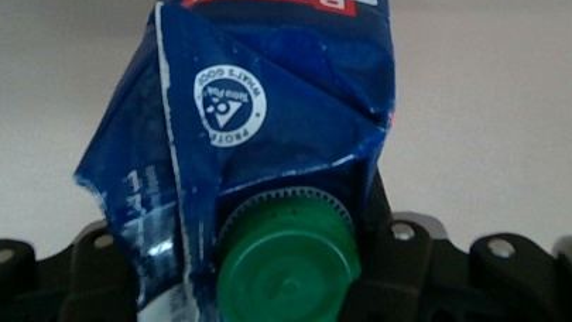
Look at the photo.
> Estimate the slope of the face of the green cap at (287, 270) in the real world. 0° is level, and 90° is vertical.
16 deg
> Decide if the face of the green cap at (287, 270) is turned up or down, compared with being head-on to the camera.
down
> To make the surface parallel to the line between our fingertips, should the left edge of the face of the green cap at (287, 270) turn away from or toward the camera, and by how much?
turn it 6 deg away from the camera
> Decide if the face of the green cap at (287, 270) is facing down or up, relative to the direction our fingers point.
down
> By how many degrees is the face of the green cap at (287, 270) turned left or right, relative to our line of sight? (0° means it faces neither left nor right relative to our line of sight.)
7 deg right
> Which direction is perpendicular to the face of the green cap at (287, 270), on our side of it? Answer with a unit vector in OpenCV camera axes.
[0.08, 0.57, -0.82]
